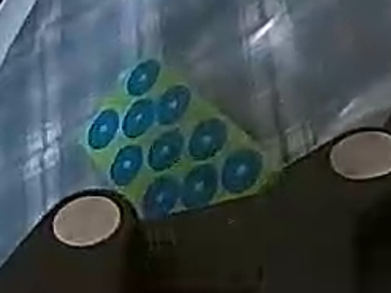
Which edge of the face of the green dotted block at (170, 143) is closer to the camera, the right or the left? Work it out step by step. Normal (right, down, forward): x=-0.66, y=-0.45, z=-0.61
Result: the right edge
